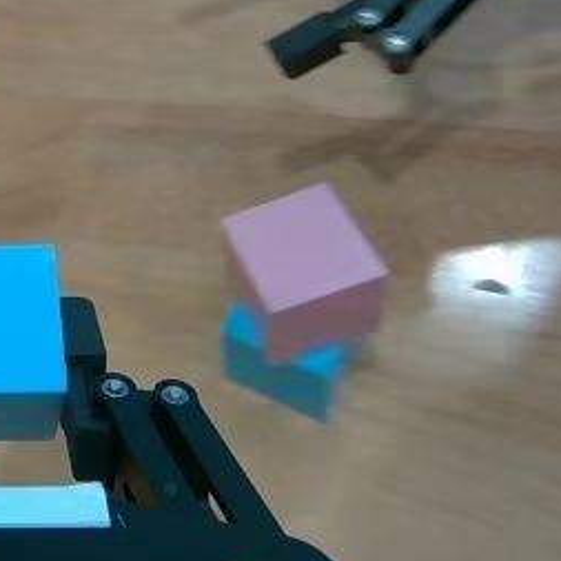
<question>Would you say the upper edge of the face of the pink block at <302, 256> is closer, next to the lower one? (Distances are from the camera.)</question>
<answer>Nope.</answer>
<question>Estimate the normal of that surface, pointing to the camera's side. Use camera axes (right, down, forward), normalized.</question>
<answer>[0.02, -0.49, -0.87]</answer>
